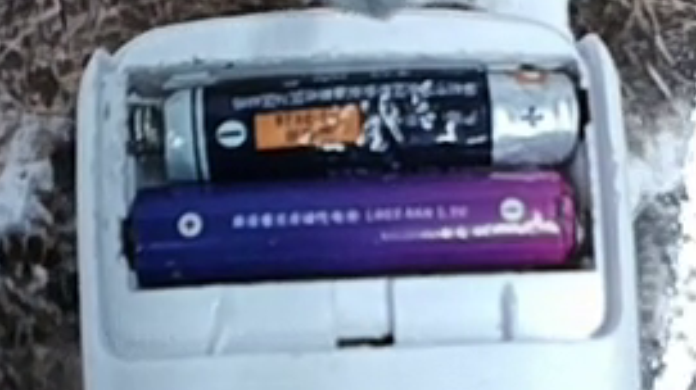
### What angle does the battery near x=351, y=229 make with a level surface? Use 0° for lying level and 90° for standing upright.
3 deg.

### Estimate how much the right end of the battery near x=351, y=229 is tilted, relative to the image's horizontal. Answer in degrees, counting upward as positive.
3

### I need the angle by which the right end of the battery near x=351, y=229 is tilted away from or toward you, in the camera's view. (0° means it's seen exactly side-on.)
3 deg away from me.

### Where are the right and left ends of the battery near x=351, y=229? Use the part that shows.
x=579, y=220 and x=124, y=243

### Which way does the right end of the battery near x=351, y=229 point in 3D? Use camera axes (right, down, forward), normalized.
(1.00, -0.05, 0.05)

